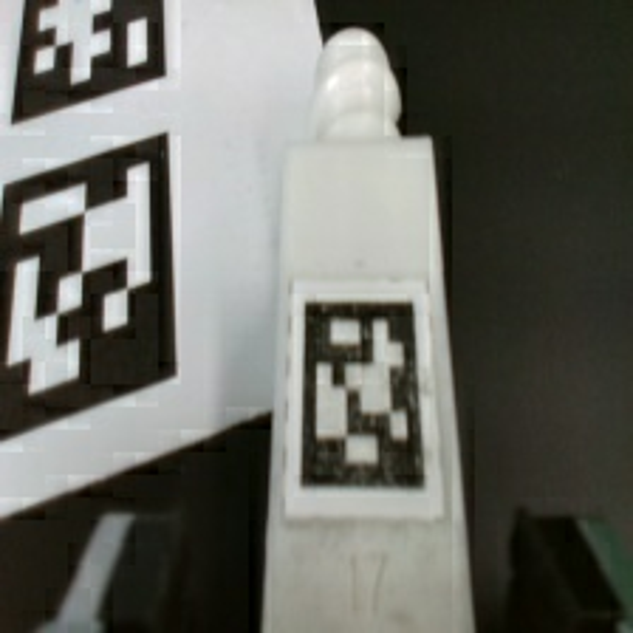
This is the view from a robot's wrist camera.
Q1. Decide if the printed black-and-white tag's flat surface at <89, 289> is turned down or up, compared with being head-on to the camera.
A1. up

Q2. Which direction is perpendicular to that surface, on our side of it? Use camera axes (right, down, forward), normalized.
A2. [-0.03, -0.52, -0.85]

